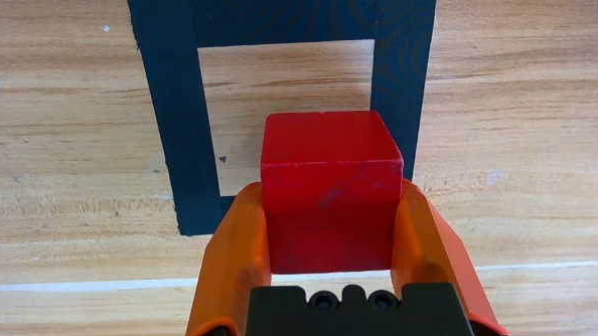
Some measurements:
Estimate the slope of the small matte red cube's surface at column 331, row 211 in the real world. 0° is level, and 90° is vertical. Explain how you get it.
Normal (right, down, forward): (-0.03, 0.45, -0.89)
Up: (0.02, 0.49, -0.87)
Result: 4 degrees

